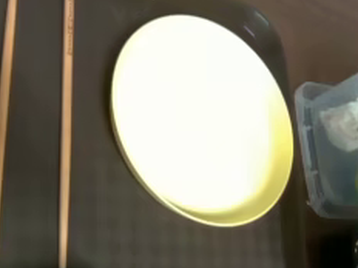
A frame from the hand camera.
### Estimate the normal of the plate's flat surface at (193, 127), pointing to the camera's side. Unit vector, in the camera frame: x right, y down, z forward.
x=0.54, y=-0.32, z=-0.78

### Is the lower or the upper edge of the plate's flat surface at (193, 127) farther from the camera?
the upper edge

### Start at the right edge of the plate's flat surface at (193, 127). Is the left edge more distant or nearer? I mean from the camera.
nearer

